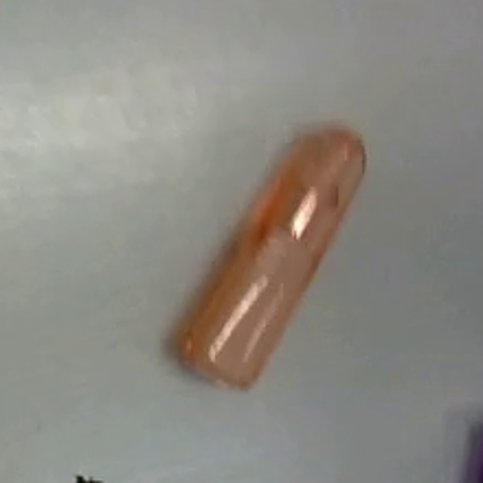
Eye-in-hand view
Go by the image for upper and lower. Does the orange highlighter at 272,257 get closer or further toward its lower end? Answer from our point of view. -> closer
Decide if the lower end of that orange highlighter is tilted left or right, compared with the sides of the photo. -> left
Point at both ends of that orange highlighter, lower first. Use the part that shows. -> 207,377 and 343,127
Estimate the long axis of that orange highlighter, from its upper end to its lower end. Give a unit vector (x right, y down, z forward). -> [-0.43, 0.87, -0.25]
